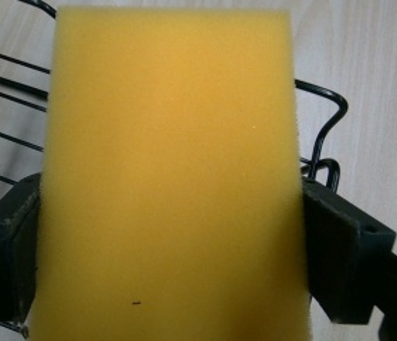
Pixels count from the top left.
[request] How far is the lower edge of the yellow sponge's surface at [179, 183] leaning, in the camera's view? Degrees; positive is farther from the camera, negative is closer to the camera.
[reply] -5
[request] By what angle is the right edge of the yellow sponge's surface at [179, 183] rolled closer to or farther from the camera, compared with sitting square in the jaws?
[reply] Farther by 1°.
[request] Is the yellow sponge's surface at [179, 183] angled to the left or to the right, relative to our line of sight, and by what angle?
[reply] Right by 9°.
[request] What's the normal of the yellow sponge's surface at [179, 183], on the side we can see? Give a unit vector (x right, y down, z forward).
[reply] [0.21, -0.13, -0.97]
